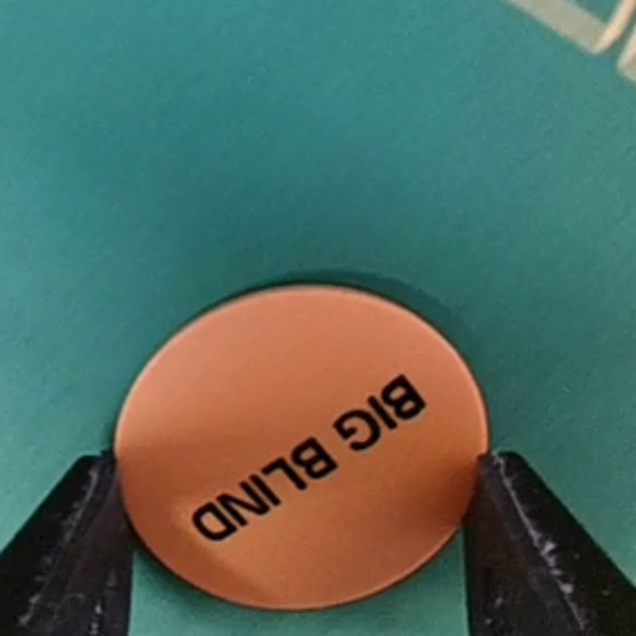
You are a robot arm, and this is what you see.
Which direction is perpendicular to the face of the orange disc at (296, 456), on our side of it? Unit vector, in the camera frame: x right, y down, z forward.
[0.05, 0.25, -0.97]
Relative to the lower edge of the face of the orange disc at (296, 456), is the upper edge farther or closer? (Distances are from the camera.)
Closer.
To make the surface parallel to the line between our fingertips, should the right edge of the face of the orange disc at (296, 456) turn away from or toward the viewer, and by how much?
Turn it 1° toward the viewer.
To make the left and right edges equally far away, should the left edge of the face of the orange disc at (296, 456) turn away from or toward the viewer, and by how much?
Turn it 1° away from the viewer.
